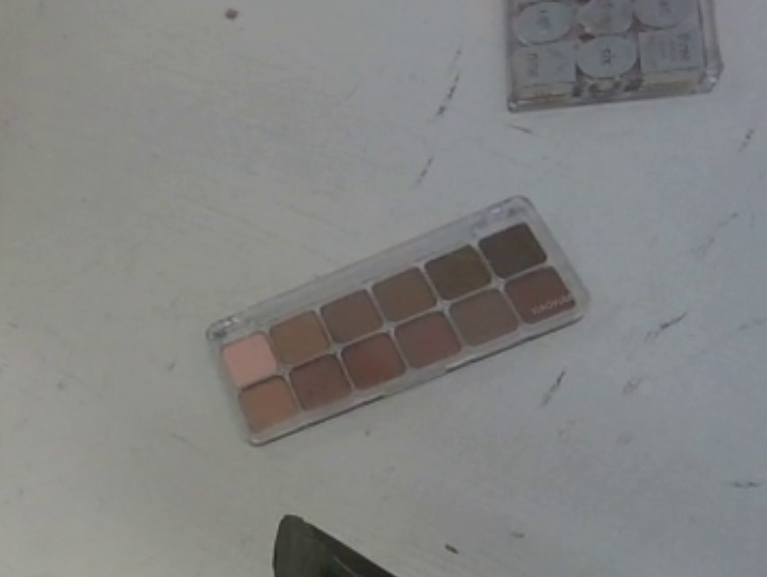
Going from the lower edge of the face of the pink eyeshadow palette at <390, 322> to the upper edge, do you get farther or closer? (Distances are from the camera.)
farther

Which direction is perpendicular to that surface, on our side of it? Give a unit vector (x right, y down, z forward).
[-0.03, -0.48, -0.88]

